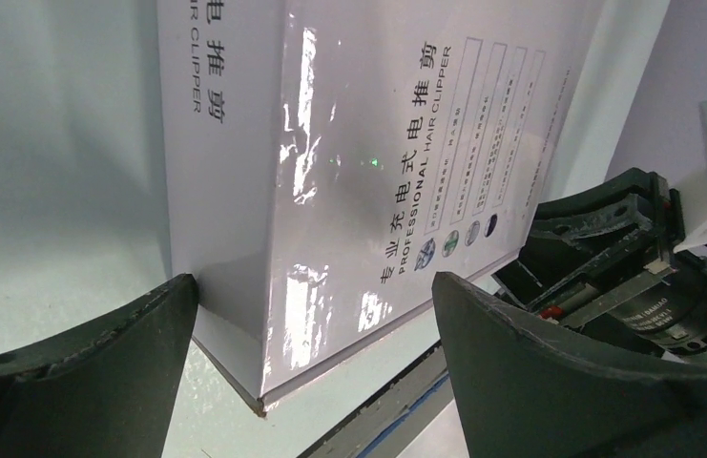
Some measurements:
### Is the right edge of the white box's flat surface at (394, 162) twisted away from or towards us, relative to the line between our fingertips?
away from us

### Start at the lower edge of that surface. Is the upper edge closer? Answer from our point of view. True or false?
true

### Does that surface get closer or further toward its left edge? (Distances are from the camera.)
closer

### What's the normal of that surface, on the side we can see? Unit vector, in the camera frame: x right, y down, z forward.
[0.74, 0.35, -0.57]

